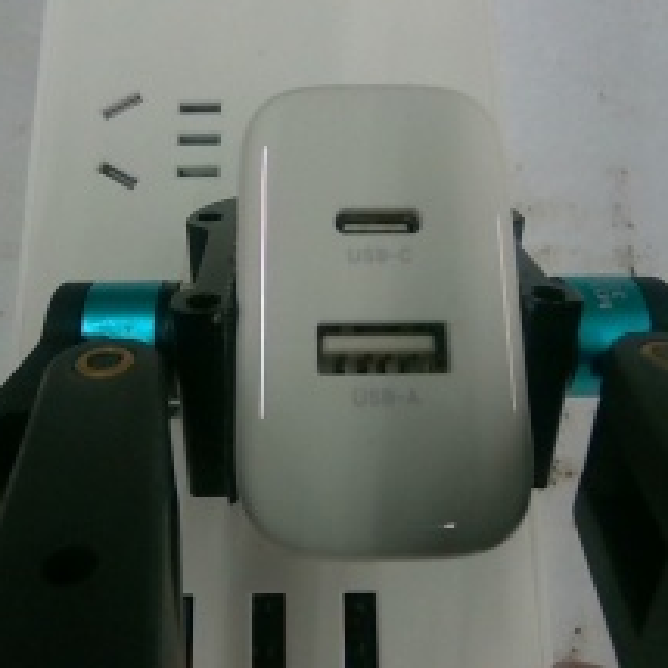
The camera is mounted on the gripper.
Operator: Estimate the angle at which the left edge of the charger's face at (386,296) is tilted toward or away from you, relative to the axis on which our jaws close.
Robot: 3 deg away
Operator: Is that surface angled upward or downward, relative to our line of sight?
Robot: Up
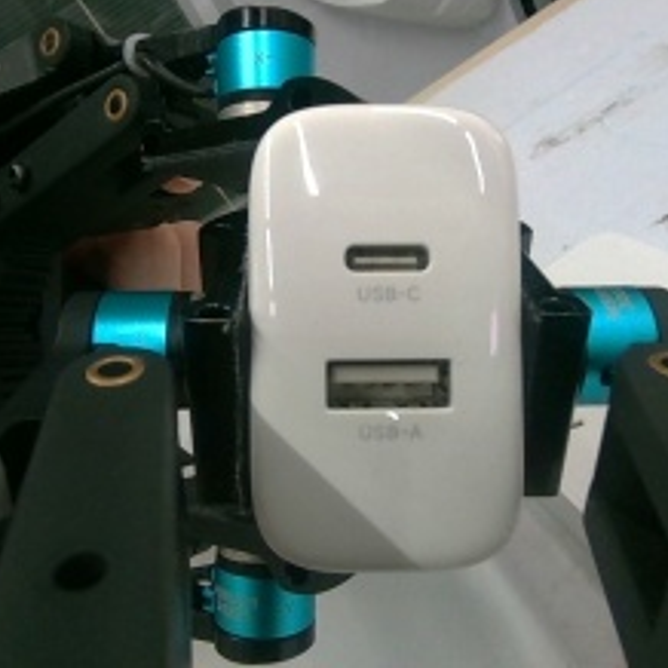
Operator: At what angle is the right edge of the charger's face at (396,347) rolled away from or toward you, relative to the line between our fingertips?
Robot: 2 deg away
